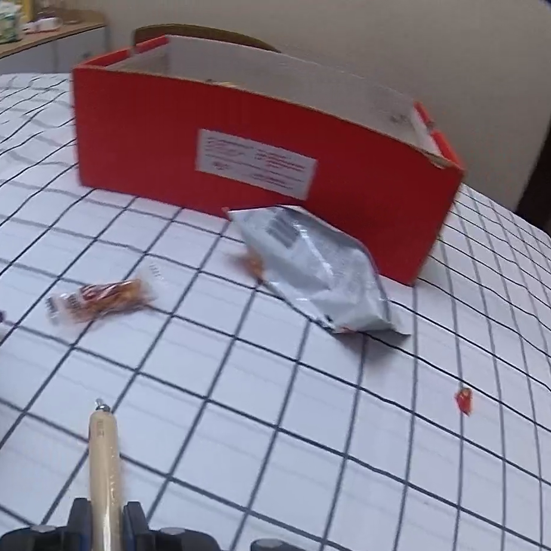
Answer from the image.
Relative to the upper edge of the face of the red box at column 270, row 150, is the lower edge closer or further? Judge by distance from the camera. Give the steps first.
Normal (right, down, forward): [-0.20, 0.61, -0.77]
Result: further
